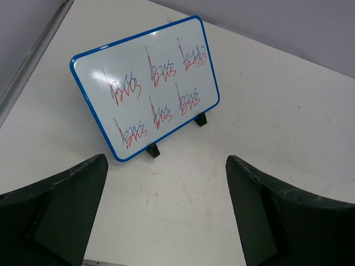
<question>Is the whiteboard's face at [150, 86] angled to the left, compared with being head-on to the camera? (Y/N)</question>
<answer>N</answer>
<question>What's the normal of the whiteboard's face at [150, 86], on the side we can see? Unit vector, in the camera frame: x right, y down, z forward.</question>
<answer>(0.58, 0.19, -0.79)</answer>
